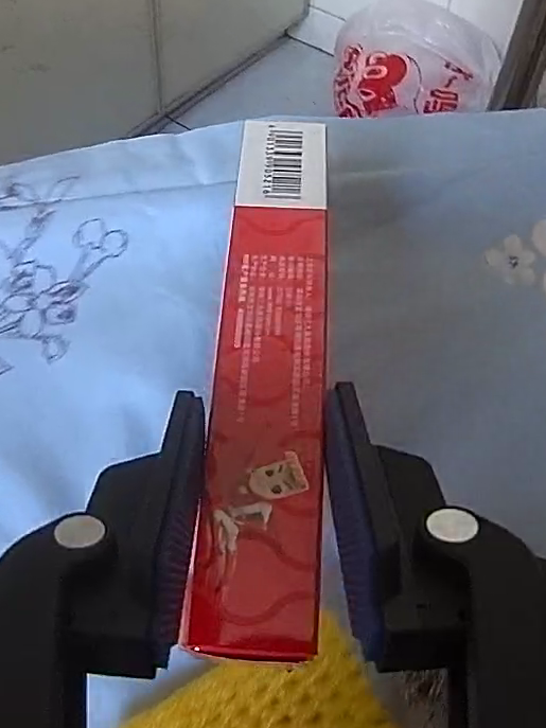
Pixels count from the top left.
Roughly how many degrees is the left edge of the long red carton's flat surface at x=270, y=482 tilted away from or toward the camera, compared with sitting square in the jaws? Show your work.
Normal (right, down, forward): (-0.09, -0.51, -0.85)
Line between the fingertips: (1.00, 0.00, 0.02)
Result: 6 degrees away
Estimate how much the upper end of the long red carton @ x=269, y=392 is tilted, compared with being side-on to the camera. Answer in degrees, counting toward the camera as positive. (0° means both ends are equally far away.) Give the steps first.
Ends: upper x=282, y=121; lower x=255, y=661
Axis, lower to upper (right, down, forward): (0.04, -0.86, 0.51)
Result: -34
